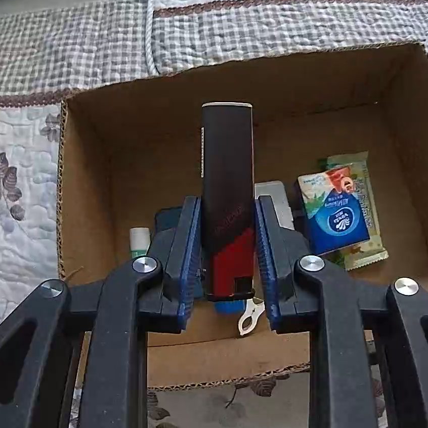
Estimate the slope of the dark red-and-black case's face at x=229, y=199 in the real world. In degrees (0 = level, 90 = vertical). 17°
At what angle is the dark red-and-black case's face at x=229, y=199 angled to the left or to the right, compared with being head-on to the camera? to the right by 3°
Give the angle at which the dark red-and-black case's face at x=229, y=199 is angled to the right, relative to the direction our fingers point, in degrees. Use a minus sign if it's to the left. 2
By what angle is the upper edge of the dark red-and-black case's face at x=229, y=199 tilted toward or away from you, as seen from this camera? toward me by 4°
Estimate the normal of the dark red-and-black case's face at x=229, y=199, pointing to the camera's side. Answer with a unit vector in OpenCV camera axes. x=0.00, y=0.11, z=-0.99
